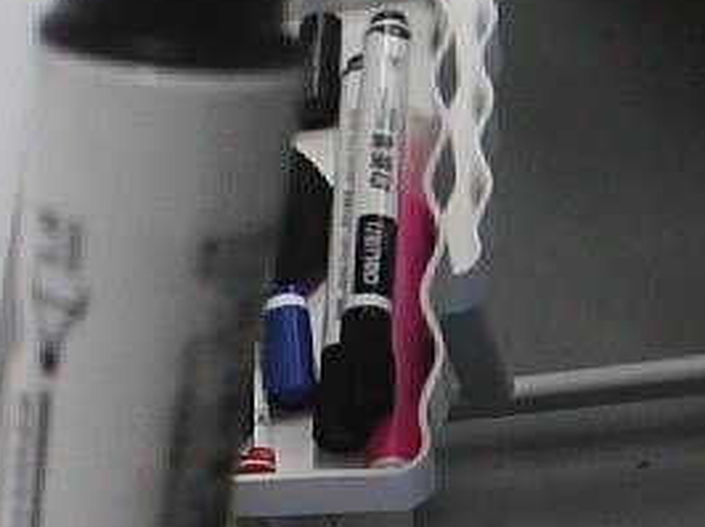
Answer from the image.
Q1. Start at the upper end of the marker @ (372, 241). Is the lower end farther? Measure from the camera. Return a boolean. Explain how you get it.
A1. Ends: lower (357, 453); upper (388, 11)
Axis, upper to lower (right, down, forward): (-0.04, 0.82, -0.57)
Result: False

